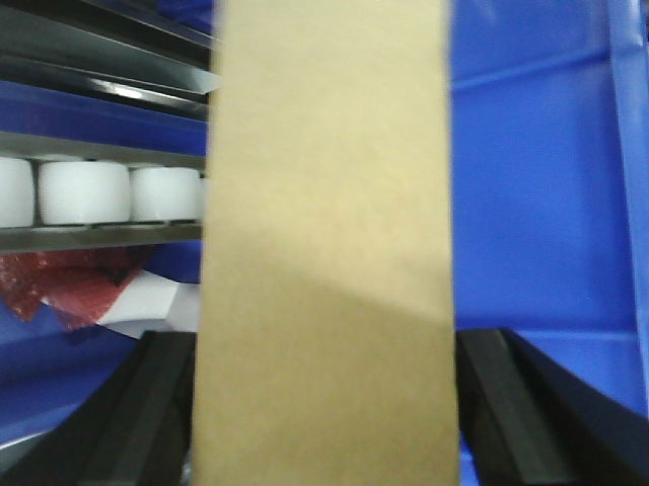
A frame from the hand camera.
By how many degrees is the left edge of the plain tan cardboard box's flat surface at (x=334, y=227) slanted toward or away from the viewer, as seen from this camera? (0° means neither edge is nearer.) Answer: 2° away
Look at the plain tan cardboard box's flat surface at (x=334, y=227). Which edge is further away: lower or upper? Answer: upper
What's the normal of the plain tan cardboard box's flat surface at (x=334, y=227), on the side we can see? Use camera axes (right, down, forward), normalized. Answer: [-0.06, -0.13, -0.99]
